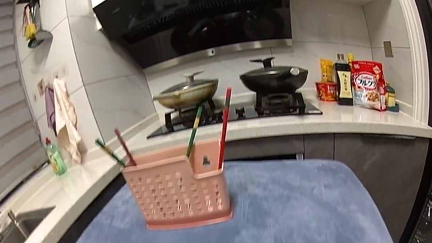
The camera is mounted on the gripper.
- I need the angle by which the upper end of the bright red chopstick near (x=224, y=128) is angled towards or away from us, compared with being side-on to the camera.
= towards by 2 degrees
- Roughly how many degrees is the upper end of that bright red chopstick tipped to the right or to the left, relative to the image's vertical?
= right by 7 degrees
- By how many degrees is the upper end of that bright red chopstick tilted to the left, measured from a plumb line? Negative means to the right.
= -18
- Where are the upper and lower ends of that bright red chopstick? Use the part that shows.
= (x=229, y=87) and (x=219, y=169)
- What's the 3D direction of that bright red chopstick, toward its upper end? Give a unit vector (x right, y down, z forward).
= [0.11, -0.99, 0.00]
